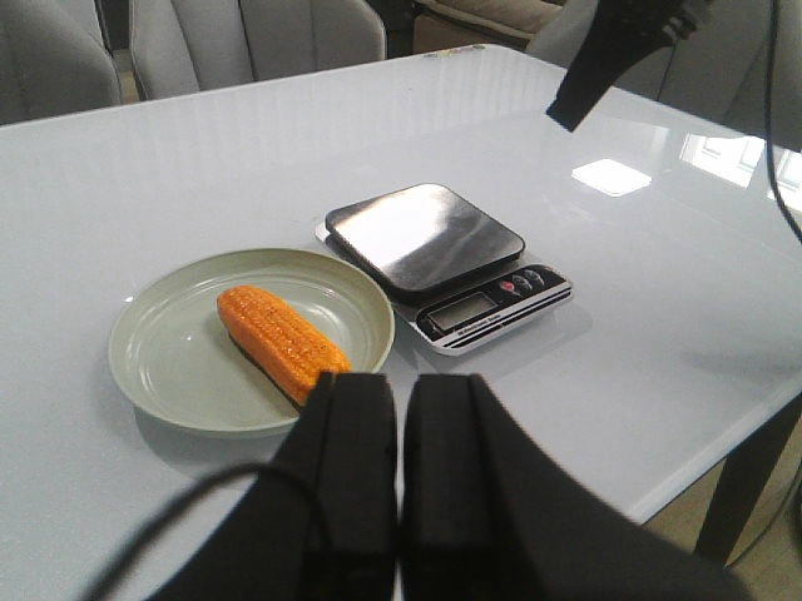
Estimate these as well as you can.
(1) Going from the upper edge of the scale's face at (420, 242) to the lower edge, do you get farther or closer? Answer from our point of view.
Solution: Closer
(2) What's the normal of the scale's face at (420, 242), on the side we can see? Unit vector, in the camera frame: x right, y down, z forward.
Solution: (0.05, -0.78, -0.62)
